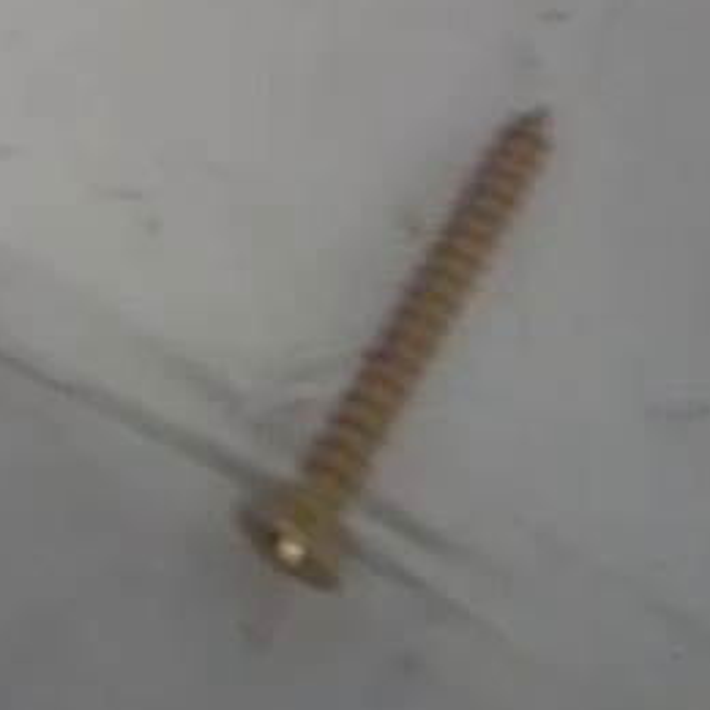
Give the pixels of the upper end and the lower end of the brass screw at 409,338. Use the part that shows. 542,112 and 276,567
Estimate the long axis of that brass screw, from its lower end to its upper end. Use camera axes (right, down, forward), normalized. (0.51, -0.77, 0.39)
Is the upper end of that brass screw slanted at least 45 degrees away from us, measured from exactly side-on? No.
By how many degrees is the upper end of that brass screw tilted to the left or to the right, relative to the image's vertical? 30 degrees right.
